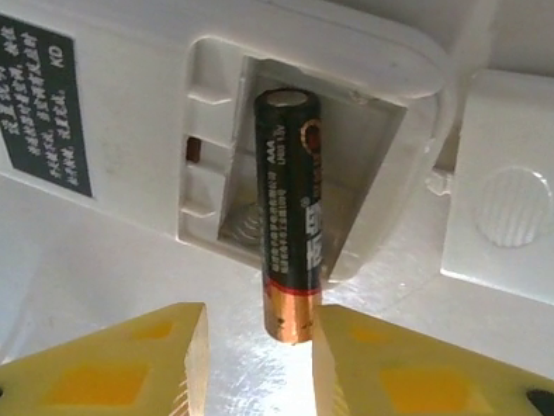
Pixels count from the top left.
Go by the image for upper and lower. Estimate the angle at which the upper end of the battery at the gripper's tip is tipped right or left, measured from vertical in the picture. 0°
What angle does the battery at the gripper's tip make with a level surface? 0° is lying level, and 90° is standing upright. 15°
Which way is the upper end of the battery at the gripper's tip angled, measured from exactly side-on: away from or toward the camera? toward
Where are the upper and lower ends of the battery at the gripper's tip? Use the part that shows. (289, 87) and (291, 342)
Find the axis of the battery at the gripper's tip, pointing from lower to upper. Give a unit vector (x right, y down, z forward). [-0.02, -0.82, -0.58]
